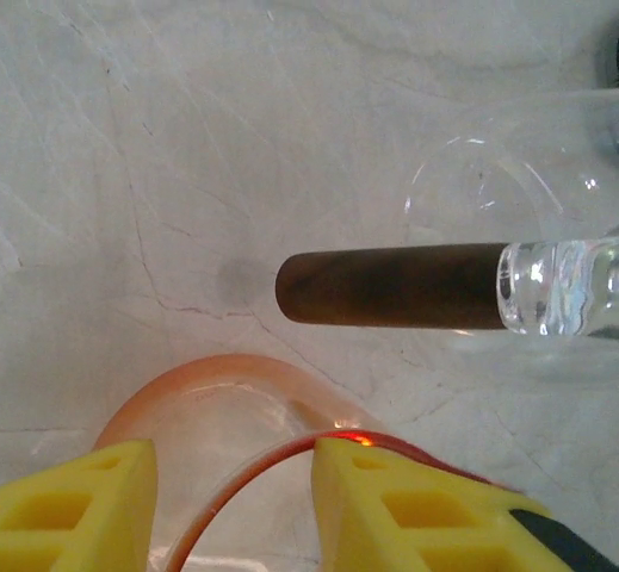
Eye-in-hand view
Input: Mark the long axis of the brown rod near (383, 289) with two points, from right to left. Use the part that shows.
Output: (505, 289) and (276, 289)
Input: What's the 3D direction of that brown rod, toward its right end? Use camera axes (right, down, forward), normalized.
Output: x=0.83, y=-0.01, z=-0.55
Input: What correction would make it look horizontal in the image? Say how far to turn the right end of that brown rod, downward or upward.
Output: 0°.
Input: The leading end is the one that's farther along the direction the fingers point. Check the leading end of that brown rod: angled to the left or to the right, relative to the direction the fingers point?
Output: Left.
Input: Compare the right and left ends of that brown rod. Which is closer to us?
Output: Right.
